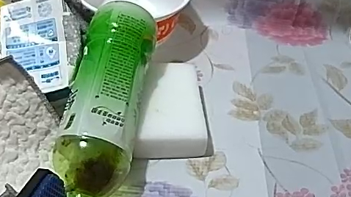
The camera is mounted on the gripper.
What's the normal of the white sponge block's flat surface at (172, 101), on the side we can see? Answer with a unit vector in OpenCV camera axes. [0.12, -0.70, -0.71]
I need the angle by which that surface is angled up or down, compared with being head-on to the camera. up by 44°
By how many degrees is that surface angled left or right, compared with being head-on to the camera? right by 9°
